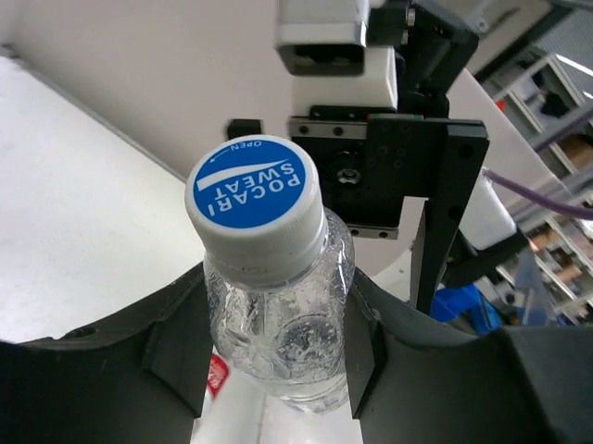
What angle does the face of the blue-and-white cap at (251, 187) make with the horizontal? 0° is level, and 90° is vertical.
48 degrees
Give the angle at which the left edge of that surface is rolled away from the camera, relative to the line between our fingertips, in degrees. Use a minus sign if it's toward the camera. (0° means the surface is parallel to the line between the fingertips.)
5
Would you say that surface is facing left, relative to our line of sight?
Yes
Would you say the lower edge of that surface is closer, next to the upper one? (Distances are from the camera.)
Yes
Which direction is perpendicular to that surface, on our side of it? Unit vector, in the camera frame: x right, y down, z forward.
[-0.09, -0.54, -0.84]
